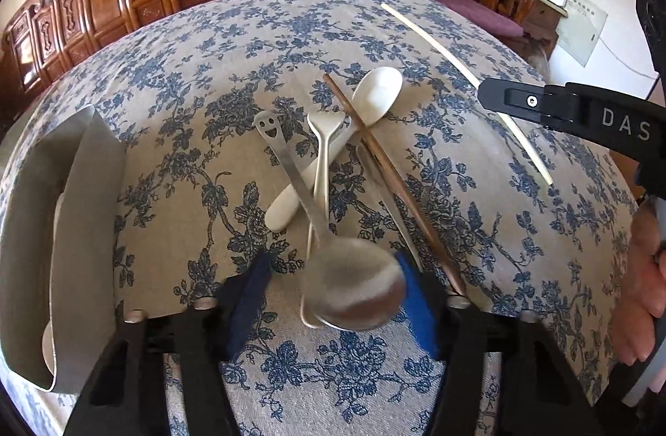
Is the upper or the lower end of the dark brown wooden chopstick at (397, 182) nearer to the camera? Lower
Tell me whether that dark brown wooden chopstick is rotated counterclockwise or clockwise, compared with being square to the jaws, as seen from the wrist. CCW
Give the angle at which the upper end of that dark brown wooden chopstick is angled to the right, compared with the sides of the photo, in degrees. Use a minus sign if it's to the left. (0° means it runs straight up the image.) -32
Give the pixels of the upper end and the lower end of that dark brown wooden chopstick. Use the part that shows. (323, 74) and (463, 295)
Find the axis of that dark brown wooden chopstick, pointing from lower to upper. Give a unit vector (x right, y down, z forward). (-0.40, -0.84, 0.36)
